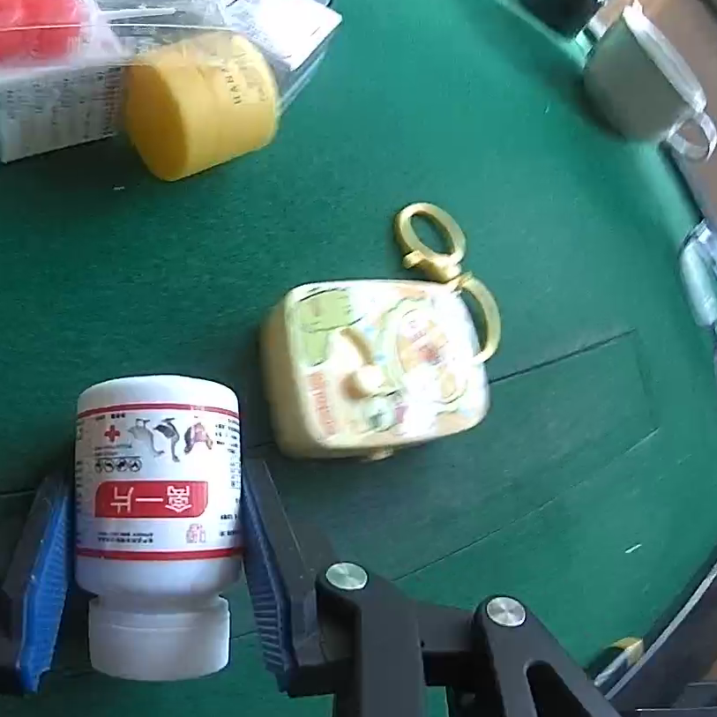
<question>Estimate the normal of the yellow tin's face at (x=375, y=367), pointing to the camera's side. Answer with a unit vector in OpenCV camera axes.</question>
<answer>(0.49, -0.29, -0.83)</answer>
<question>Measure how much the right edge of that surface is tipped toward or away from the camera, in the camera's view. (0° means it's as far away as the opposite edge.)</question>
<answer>Away from the camera by 32 degrees.</answer>
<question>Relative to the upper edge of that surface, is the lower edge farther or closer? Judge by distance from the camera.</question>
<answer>Closer.</answer>
